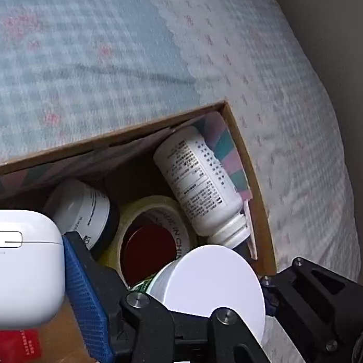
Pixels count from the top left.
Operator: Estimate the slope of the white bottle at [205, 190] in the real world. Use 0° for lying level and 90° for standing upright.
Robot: 18 degrees
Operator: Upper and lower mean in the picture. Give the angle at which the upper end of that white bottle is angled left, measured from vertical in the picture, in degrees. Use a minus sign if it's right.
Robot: 32
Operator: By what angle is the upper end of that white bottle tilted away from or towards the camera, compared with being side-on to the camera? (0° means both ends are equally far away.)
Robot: 1 degree away
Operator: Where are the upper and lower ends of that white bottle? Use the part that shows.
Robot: [169, 137] and [236, 246]
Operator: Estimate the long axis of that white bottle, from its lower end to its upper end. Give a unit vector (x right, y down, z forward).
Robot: x=-0.57, y=-0.82, z=0.08
